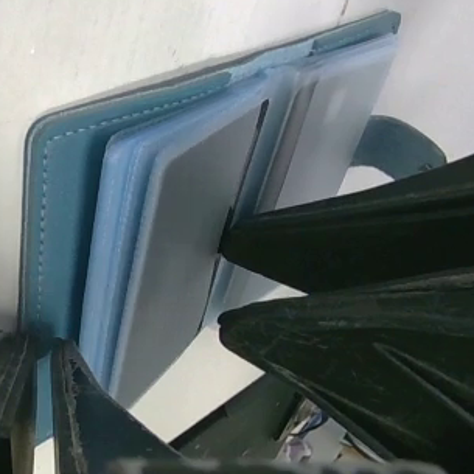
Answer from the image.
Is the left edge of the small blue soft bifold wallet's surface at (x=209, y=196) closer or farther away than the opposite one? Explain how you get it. Normal (right, down, forward): [0.82, 0.45, -0.35]
Result: closer
